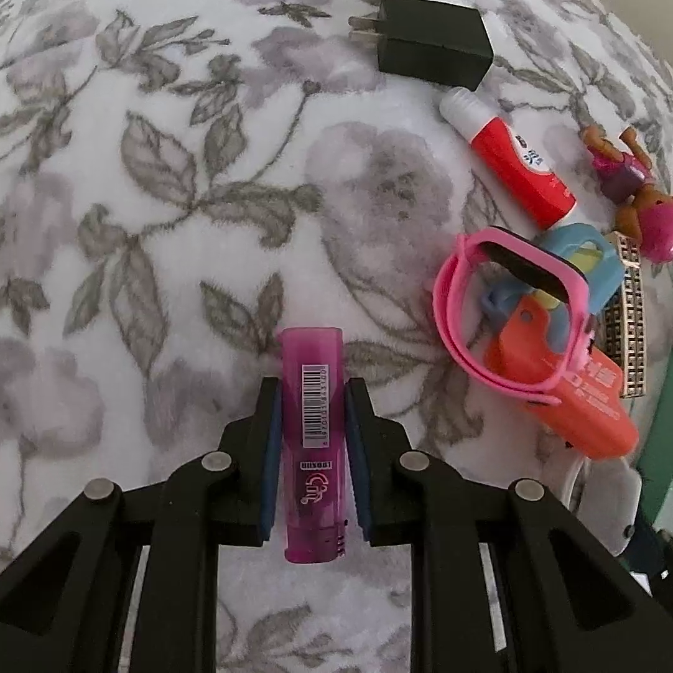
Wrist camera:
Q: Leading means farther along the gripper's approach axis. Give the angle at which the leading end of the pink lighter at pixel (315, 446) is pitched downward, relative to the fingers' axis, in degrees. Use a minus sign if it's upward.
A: -68
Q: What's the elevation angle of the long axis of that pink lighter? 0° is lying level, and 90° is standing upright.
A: 4°
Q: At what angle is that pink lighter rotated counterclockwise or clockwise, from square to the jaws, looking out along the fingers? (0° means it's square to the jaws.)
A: Counterclockwise by 3°
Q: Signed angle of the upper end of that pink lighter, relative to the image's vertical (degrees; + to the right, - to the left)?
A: -2
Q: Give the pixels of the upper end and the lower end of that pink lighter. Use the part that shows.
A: (310, 327) and (319, 562)
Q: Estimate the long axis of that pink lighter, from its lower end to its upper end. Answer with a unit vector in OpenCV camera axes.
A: (-0.04, -1.00, -0.01)
